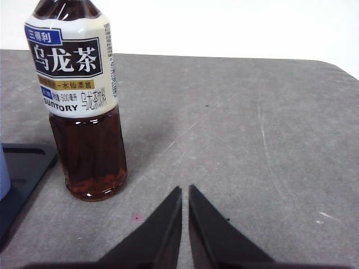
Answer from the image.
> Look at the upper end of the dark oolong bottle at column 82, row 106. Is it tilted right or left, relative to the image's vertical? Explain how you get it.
Ends: upper column 60, row 0; lower column 101, row 199
Result: Left.
